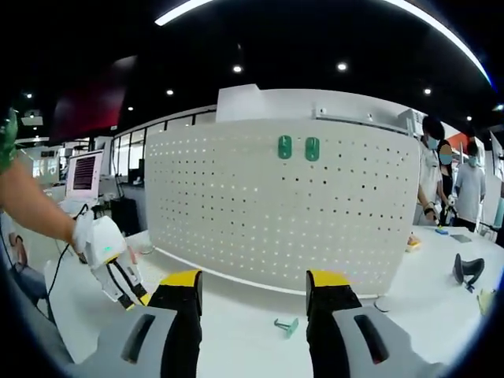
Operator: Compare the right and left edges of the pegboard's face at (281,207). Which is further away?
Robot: the left edge
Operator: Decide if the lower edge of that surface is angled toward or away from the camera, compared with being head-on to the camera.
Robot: away from the camera
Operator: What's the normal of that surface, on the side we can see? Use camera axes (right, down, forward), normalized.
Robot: x=-0.33, y=0.09, z=-0.94
